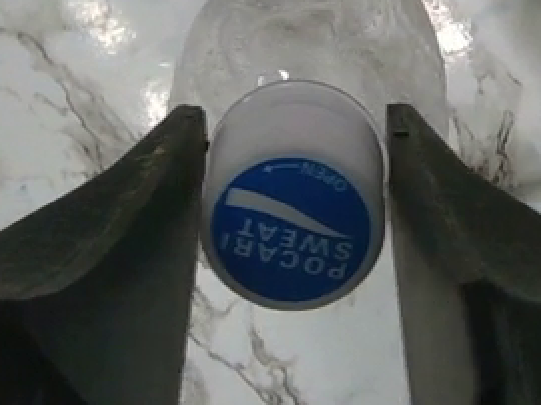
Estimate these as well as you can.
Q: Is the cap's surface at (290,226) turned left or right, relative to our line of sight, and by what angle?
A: 1 degree left.
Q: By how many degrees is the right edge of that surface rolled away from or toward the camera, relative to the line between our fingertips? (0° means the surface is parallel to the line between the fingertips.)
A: 2 degrees away from the camera.
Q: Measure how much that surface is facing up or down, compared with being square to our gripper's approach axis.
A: 35 degrees up.
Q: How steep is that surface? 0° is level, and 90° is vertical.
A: 3 degrees.
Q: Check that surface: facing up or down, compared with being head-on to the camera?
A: Down.
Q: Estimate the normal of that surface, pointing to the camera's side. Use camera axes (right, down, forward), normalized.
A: (-0.03, 0.47, -0.88)
